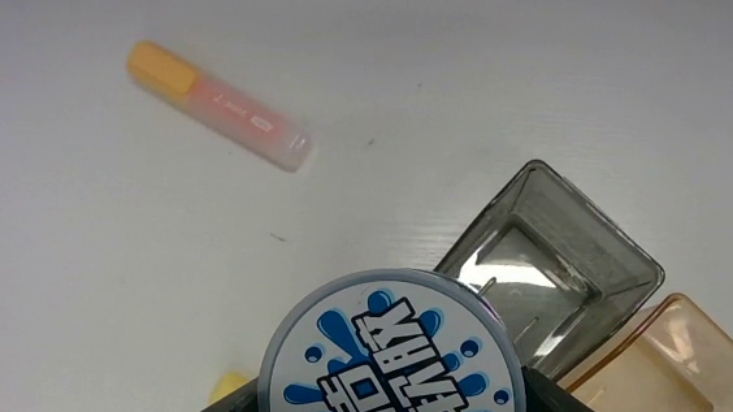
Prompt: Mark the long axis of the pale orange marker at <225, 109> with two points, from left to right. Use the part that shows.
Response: <130, 53> and <306, 156>

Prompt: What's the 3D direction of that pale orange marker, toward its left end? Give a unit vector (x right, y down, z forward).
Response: [-0.85, -0.49, 0.19]

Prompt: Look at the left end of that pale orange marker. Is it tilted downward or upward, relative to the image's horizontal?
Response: up

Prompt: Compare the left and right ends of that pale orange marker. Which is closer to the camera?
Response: right

